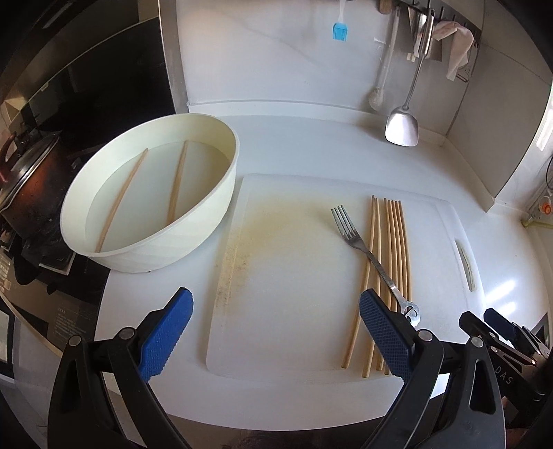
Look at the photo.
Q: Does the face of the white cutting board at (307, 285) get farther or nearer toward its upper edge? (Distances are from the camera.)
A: farther
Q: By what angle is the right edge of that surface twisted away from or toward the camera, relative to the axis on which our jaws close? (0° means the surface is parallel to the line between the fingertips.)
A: away from the camera by 1 deg
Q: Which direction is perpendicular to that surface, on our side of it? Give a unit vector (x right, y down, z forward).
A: x=0.03, y=-0.59, z=-0.81
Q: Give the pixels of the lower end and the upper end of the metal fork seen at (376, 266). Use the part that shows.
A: (418, 323) and (330, 210)
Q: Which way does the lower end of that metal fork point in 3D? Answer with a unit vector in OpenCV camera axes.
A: x=0.46, y=0.69, z=-0.56
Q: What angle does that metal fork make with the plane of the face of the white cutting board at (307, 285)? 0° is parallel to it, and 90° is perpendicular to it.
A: 3 deg
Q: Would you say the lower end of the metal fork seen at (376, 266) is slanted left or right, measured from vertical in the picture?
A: right
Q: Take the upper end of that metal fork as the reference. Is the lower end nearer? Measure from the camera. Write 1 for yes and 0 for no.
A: 1
